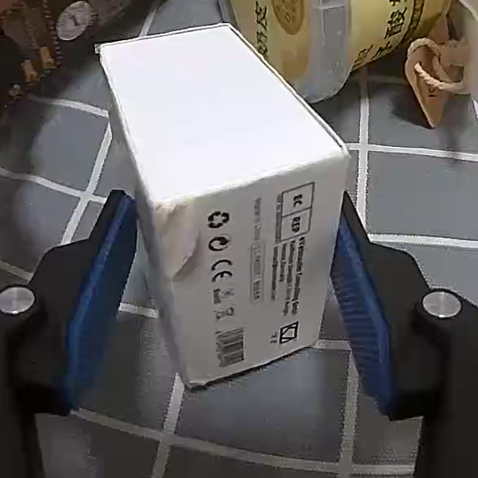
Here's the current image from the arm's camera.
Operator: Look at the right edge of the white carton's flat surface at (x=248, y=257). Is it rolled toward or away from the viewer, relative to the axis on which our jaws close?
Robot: Away from the viewer.
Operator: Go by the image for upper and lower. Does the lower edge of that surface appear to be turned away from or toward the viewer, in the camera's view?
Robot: Away from the viewer.
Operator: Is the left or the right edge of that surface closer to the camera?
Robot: The left edge.
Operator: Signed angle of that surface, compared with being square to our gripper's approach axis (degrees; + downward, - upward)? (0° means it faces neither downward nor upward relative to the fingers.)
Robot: 12
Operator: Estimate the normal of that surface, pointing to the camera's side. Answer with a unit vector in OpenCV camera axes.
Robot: [0.29, 0.67, -0.68]
